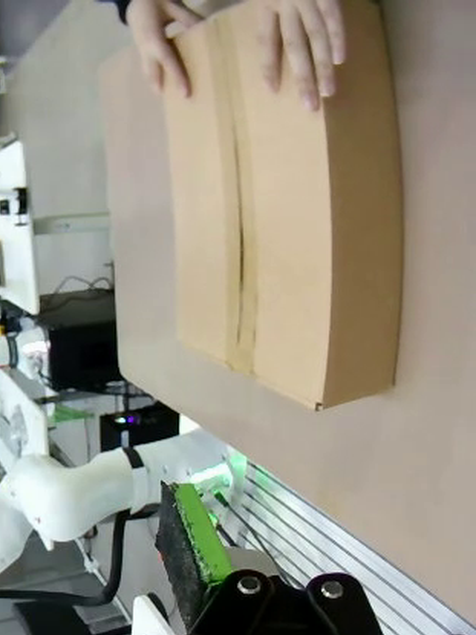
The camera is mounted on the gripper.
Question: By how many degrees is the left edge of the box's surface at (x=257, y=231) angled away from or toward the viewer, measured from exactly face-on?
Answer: Away from the viewer by 53°

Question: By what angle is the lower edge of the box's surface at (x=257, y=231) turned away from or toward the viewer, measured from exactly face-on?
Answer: Away from the viewer by 4°

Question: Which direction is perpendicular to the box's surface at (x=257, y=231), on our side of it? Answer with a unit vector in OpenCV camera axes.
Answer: (-0.82, 0.10, -0.56)

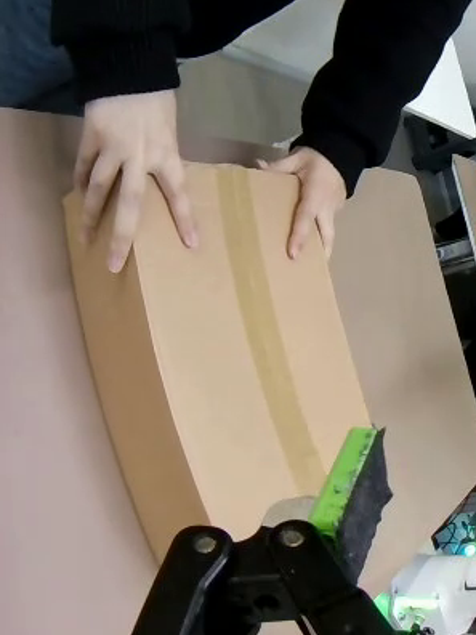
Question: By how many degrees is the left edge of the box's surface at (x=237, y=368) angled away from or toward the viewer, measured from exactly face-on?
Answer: Toward the viewer by 44°

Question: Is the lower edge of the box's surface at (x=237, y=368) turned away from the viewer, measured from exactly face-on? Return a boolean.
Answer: False

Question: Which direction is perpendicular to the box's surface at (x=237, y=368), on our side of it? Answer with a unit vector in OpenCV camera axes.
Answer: (0.68, -0.24, -0.69)

